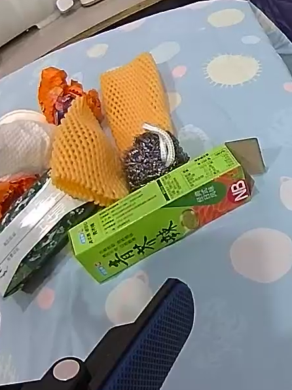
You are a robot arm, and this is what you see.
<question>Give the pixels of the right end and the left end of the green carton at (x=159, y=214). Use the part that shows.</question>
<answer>(x=244, y=168) and (x=77, y=261)</answer>
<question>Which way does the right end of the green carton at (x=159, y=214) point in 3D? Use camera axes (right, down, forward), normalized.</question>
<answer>(0.89, -0.46, -0.03)</answer>
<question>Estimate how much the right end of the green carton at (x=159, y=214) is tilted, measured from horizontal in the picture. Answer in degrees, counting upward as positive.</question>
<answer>29</answer>
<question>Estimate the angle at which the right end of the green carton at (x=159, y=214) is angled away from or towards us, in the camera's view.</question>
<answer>1° towards</answer>
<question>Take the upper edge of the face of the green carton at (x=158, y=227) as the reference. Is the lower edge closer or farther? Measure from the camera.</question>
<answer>farther</answer>
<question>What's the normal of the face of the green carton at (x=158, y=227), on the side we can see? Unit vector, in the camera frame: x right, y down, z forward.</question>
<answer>(0.26, 0.56, -0.78)</answer>
